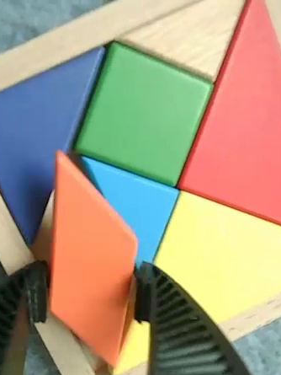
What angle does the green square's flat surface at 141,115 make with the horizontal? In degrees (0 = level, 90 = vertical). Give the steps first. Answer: Normal (right, down, forward): [0.27, 0.07, -0.96]
Up: [0.27, 0.09, -0.96]
Result: 1°
